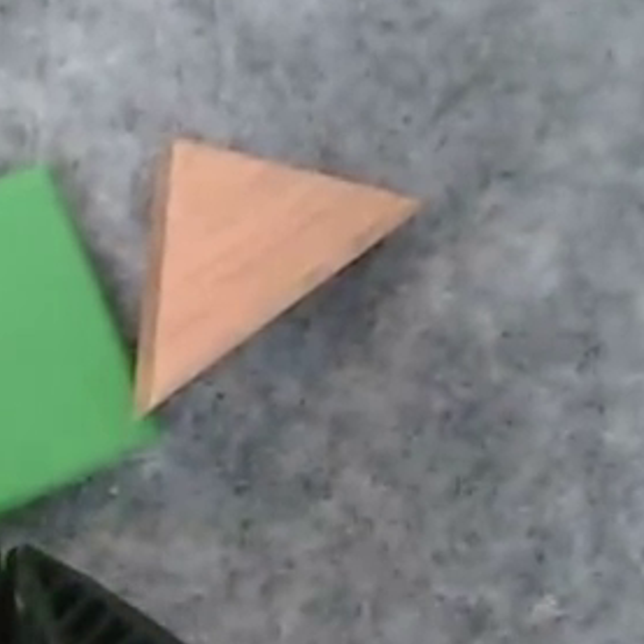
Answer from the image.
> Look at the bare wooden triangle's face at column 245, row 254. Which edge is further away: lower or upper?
the upper edge
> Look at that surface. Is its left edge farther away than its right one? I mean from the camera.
nope
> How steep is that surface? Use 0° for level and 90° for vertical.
2 degrees
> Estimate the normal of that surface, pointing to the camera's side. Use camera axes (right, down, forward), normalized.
(0.42, -0.08, -0.90)
